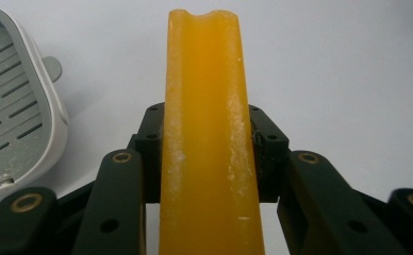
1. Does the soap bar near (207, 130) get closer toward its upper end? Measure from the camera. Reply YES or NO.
NO
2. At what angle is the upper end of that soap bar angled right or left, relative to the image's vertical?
3 degrees left.
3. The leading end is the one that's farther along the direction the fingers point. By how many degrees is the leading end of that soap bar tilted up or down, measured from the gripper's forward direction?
50 degrees up.
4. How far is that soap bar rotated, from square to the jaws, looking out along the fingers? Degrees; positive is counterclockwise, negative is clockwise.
1
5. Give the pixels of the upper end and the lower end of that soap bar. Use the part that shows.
(201, 8) and (212, 254)
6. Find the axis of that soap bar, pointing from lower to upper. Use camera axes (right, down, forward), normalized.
[-0.04, -0.92, 0.39]
